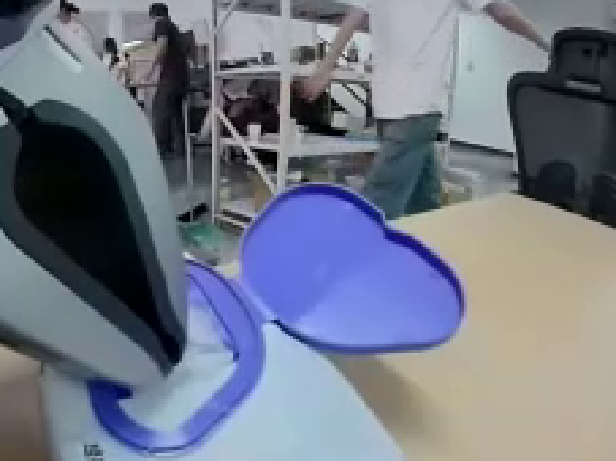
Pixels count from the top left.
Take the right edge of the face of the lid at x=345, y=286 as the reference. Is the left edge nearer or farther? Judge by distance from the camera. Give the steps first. Normal (right, down, forward): (0.16, -0.84, -0.53)
Result: Nearer
